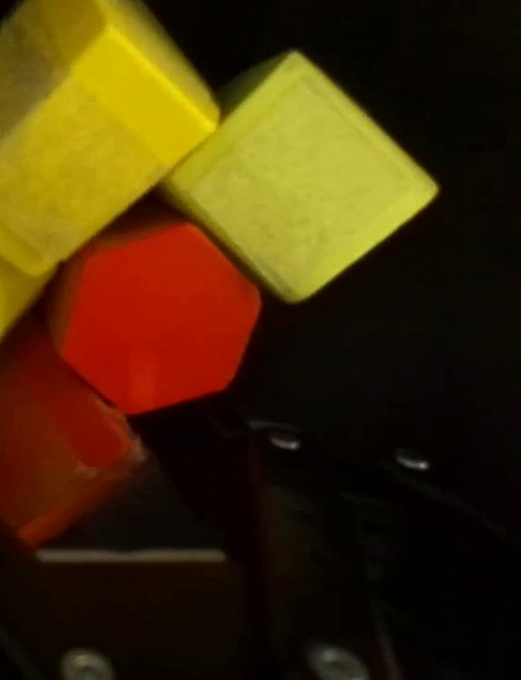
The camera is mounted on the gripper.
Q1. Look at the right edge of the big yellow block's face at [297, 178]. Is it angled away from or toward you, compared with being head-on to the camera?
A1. Away

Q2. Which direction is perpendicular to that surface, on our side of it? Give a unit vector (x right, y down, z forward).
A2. (0.31, 0.36, -0.88)

